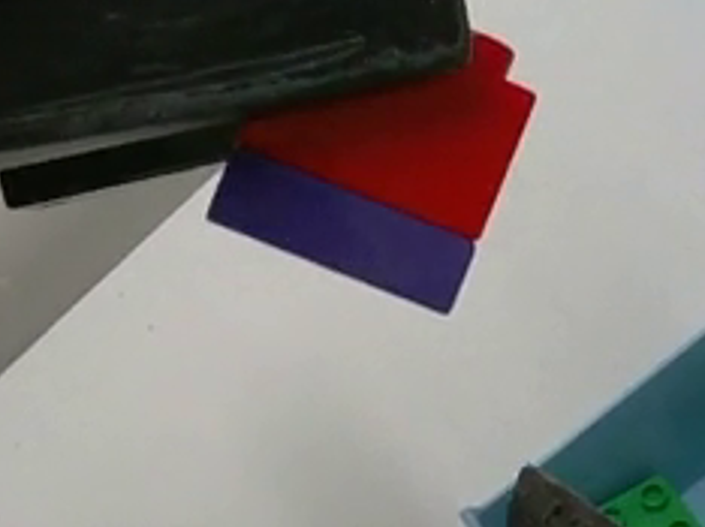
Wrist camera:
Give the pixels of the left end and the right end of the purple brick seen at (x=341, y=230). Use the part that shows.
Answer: (x=219, y=182) and (x=463, y=279)
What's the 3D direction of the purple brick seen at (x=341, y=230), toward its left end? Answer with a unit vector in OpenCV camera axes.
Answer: x=-0.92, y=-0.37, z=-0.16
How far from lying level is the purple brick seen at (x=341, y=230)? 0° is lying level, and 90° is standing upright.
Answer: 53 degrees.
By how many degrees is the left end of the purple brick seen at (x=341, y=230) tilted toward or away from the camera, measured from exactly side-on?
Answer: Toward the camera by 8 degrees.
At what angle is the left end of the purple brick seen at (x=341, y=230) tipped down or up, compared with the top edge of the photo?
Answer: Up by 22 degrees.
